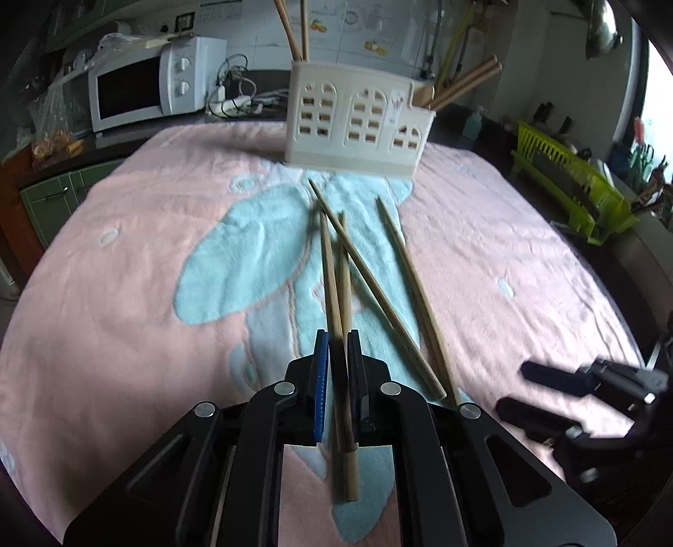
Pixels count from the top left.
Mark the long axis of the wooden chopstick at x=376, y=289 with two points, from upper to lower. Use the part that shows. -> x=307, y=180 and x=441, y=399
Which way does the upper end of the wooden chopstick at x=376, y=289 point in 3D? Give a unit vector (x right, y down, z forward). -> x=-0.39, y=-0.73, z=0.57
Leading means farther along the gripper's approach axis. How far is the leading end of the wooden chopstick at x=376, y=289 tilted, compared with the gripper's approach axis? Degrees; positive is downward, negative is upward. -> -36
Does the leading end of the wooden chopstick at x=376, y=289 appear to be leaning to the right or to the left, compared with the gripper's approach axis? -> Left
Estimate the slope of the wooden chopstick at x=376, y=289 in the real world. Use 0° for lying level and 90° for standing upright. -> 2 degrees
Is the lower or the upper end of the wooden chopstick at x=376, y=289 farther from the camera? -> Upper
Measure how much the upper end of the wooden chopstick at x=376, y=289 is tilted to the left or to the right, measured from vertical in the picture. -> Left by 31 degrees
